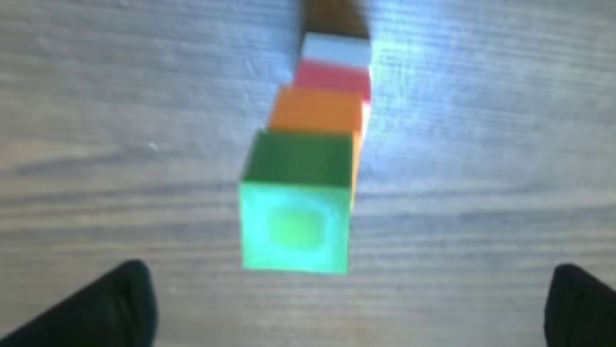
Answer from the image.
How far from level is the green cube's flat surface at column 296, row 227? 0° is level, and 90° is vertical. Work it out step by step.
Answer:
Normal (right, down, forward): (-0.13, 0.50, -0.86)
Up: (-0.08, 0.53, -0.84)
Result: 3°
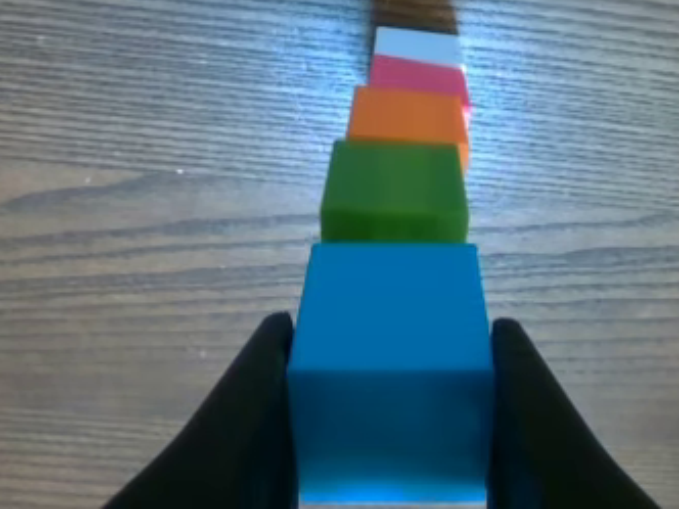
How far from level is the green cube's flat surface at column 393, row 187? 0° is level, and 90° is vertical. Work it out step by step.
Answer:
Normal (right, down, forward): (-0.01, -0.71, -0.71)
Up: (-0.07, 0.58, -0.81)
Result: 81°
